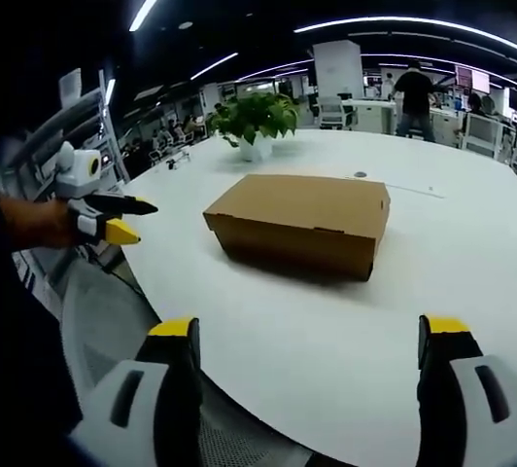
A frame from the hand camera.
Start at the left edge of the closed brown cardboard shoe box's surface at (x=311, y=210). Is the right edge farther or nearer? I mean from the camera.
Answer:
nearer
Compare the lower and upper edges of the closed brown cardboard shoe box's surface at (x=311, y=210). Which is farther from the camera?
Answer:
upper
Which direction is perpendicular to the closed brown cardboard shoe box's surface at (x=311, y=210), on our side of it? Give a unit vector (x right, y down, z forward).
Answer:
[-0.26, -0.76, -0.60]
